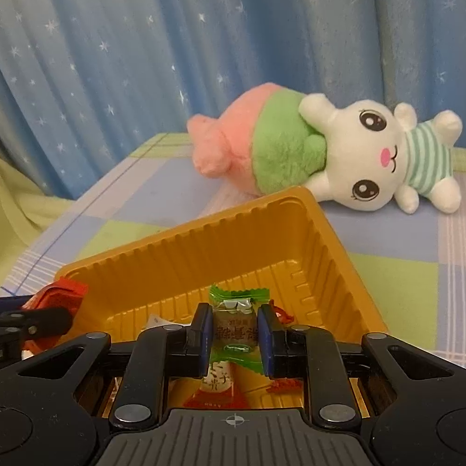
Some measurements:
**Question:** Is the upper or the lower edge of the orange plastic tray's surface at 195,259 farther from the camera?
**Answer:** the lower edge

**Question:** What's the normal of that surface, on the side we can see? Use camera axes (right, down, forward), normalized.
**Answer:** (0.08, 0.43, -0.90)

